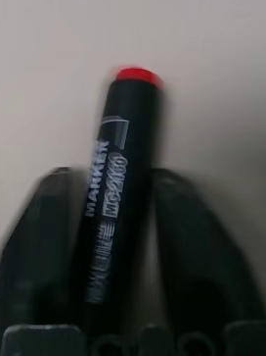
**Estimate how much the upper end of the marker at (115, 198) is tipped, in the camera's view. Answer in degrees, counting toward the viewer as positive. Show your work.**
Ends: upper (137, 67); lower (91, 336)
Axis, lower to upper (right, down, forward): (0.16, -0.96, 0.24)
Result: -12

